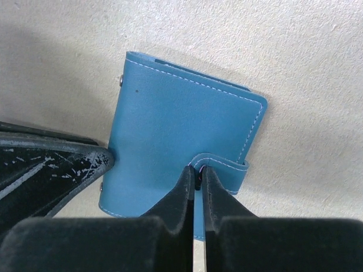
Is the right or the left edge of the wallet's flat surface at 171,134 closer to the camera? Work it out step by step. Normal (right, down, forward): [-0.18, 0.31, -0.94]
Result: right
